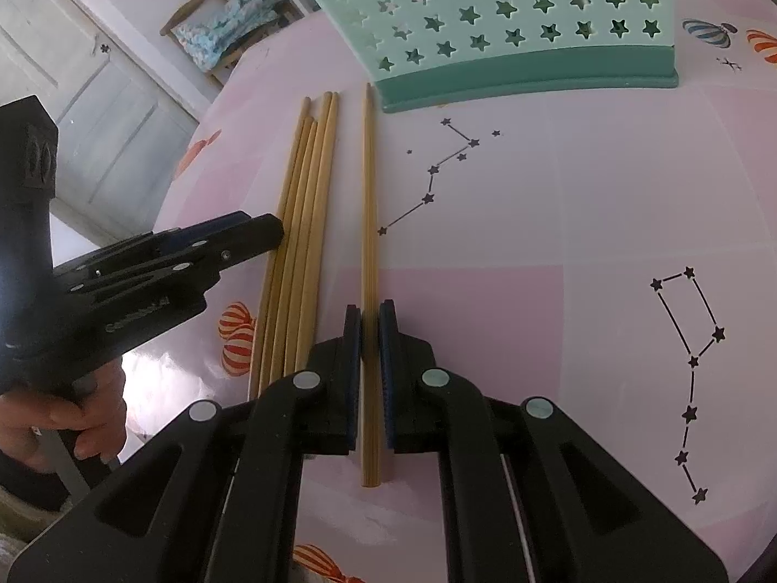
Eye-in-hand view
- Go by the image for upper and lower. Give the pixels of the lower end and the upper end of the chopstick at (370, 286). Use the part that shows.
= (370, 486) and (369, 84)
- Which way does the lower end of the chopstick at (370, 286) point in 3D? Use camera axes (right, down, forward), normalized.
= x=0.03, y=0.91, z=-0.42
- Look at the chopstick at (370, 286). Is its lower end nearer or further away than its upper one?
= Nearer
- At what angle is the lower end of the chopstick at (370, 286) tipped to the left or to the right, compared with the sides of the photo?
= 0°
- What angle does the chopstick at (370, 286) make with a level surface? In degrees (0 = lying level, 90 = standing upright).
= 0°
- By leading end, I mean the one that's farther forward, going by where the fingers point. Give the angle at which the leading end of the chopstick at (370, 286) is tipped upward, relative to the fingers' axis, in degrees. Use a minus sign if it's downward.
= 40
